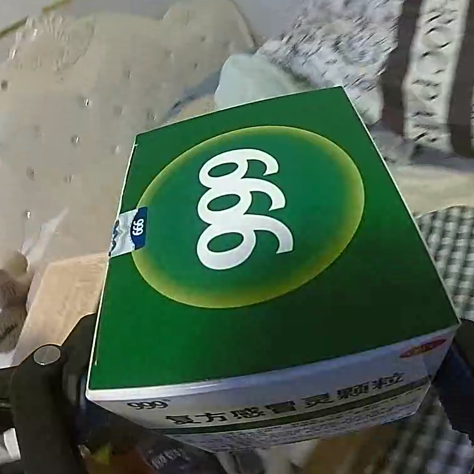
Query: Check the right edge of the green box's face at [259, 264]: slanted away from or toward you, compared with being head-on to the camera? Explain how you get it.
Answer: Normal (right, down, forward): (-0.26, -0.59, -0.77)
Result: toward
